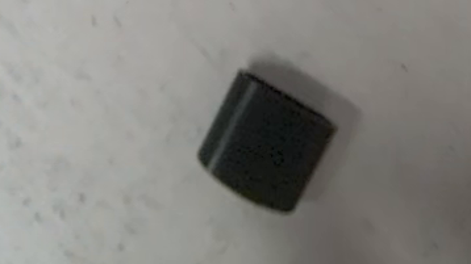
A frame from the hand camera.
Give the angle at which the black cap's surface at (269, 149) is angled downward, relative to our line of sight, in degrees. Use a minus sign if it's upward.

17

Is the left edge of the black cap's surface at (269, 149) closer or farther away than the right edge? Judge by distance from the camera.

closer

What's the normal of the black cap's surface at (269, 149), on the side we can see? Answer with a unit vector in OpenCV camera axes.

x=0.10, y=0.27, z=-0.96

